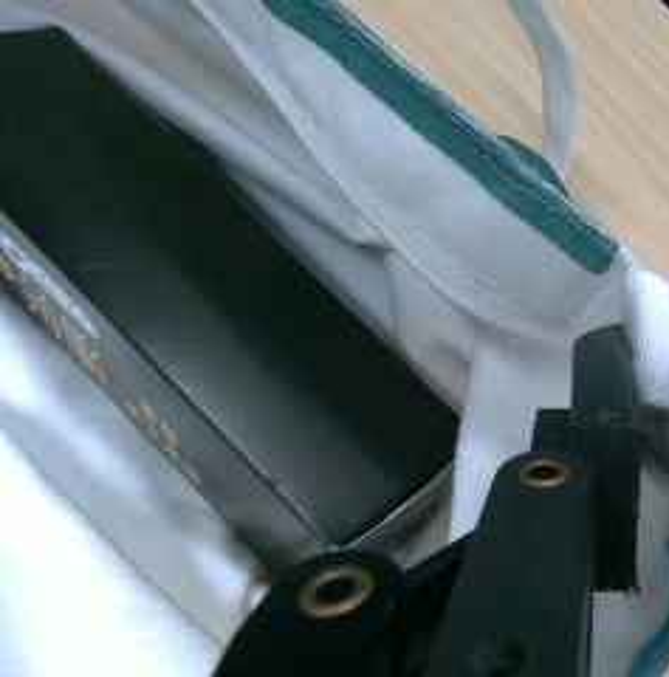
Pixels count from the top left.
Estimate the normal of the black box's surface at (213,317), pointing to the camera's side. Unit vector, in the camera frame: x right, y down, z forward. x=-0.02, y=-0.47, z=-0.88
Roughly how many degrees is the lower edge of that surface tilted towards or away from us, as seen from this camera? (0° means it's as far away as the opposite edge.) Towards by 30 degrees
